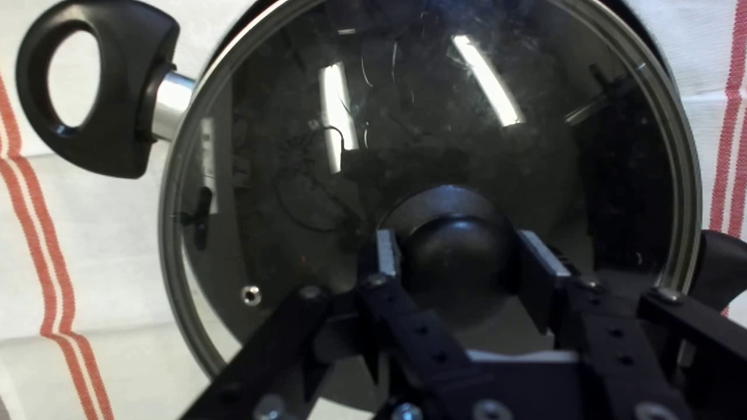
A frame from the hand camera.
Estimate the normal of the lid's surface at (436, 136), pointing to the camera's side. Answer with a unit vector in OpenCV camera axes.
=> x=0.02, y=0.21, z=-0.98
